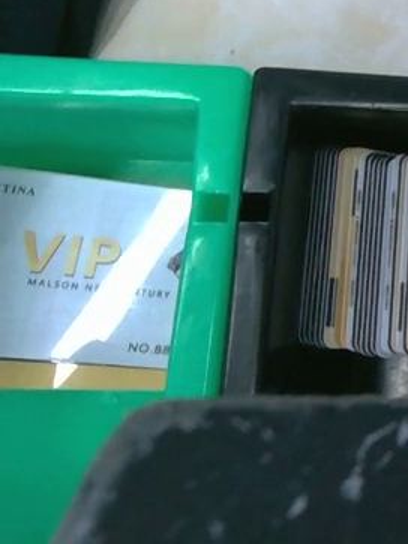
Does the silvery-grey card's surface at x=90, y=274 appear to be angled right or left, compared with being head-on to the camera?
Left
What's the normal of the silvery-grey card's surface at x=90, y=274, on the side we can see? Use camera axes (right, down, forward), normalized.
[-0.42, -0.01, -0.91]
